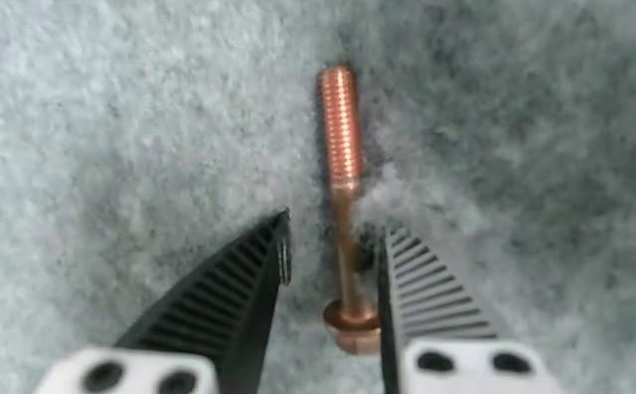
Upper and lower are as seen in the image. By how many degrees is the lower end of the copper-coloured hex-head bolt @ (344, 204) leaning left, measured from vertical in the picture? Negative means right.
-2
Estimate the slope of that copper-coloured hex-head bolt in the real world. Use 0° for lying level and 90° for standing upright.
5 deg.
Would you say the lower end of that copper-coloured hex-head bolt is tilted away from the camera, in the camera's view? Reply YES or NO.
YES
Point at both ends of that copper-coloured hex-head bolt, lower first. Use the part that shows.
(350, 354) and (339, 65)
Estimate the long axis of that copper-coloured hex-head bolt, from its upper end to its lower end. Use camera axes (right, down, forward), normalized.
(0.05, 0.96, 0.27)
